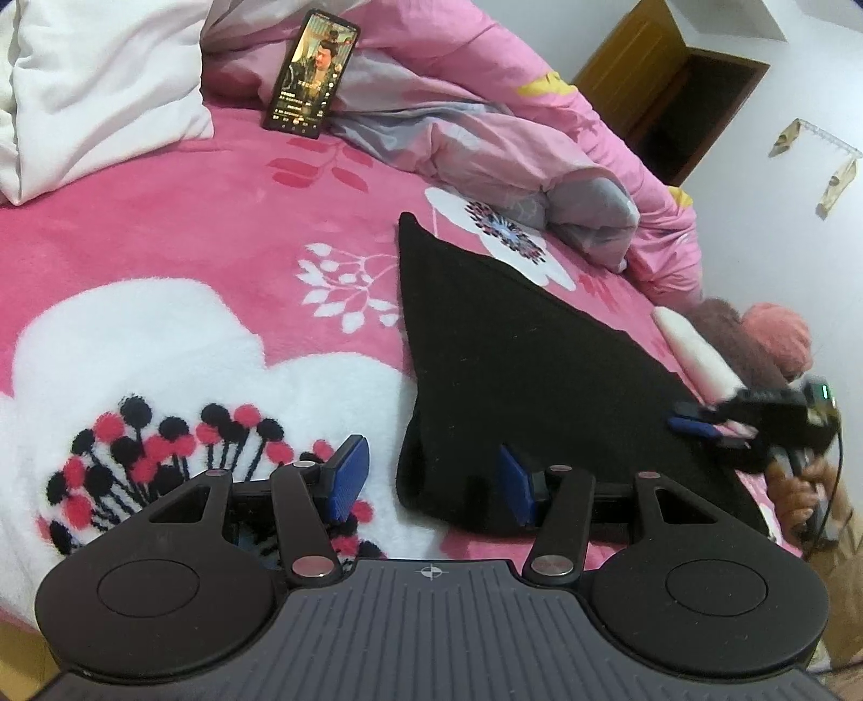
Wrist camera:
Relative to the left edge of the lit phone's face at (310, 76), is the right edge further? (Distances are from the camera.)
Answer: Yes.
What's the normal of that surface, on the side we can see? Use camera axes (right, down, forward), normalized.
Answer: x=0.65, y=0.53, z=-0.55
